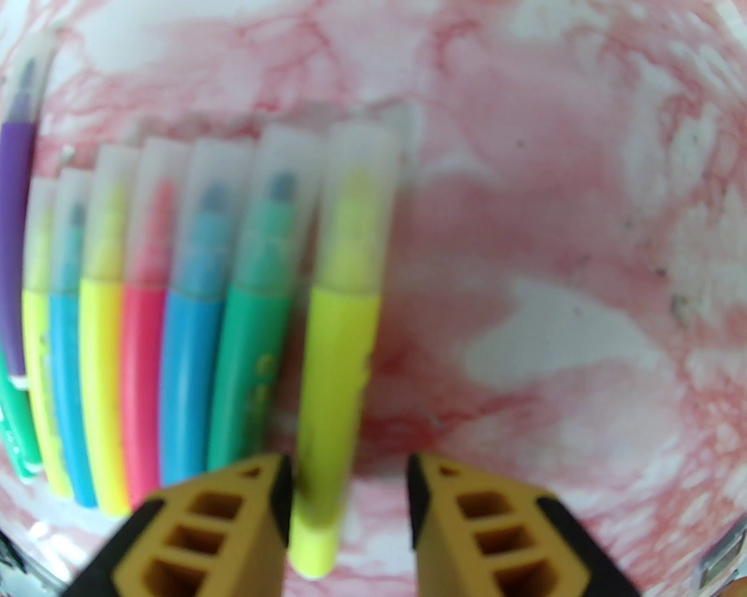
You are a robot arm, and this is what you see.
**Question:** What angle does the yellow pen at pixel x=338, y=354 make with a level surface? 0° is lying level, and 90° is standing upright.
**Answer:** 6 degrees

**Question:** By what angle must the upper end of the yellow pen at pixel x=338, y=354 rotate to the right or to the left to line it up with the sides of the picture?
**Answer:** turn it 8 degrees to the left

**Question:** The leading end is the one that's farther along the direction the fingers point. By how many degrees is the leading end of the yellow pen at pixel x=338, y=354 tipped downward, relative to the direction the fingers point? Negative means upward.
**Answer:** -67

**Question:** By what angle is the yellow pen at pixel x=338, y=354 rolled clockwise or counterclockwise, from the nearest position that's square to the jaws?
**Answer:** 9 degrees clockwise

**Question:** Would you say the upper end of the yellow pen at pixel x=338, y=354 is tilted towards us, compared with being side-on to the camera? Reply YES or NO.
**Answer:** YES

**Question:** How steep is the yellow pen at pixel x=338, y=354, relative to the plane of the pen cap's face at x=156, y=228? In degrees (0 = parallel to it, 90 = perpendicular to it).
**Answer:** 8 degrees

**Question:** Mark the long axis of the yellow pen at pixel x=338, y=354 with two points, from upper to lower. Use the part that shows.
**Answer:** x=371, y=121 and x=307, y=577

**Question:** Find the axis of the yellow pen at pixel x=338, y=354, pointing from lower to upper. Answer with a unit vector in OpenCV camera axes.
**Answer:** [0.14, -0.98, -0.11]

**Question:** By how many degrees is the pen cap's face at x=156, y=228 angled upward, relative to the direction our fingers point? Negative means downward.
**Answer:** 31

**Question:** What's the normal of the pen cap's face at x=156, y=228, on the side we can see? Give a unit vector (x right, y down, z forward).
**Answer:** [0.02, -0.03, -1.00]

